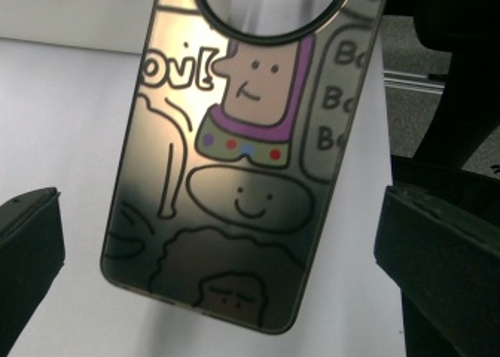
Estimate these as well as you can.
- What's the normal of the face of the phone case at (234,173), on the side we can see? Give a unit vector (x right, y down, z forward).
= [0.00, 0.07, -1.00]
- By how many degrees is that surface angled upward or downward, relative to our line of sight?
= 3° downward.
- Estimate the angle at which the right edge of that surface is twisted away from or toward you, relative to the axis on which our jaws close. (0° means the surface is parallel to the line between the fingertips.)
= 11° toward me.
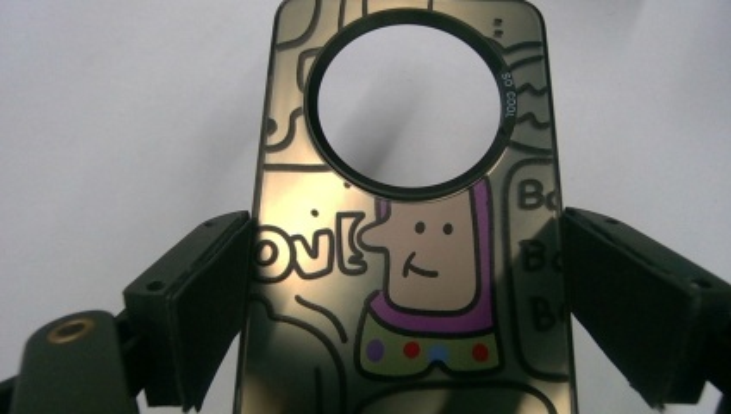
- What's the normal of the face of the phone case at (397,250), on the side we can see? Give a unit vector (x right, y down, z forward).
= [-0.01, -0.22, -0.97]
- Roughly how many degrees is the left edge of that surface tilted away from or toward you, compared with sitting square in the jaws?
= 1° away from me.
